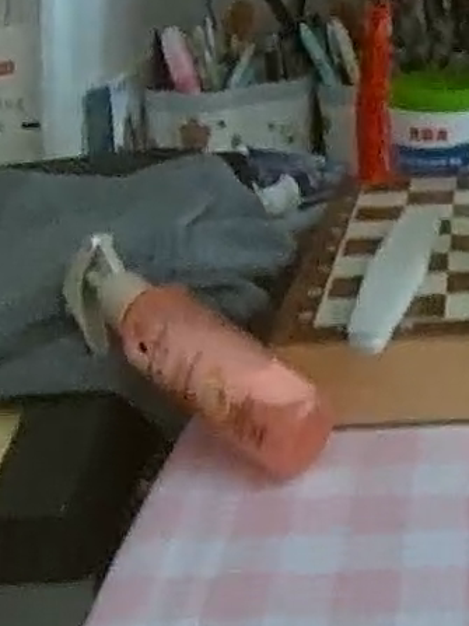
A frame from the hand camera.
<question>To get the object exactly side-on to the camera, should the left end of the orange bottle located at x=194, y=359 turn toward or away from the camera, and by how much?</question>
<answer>turn it toward the camera by 34°</answer>
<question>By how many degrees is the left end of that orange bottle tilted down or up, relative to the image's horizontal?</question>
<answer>up by 37°</answer>
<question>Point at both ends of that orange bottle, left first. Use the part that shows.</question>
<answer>x=73, y=264 and x=321, y=452</answer>
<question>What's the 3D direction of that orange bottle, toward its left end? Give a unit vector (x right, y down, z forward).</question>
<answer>[-0.70, -0.47, 0.54]</answer>
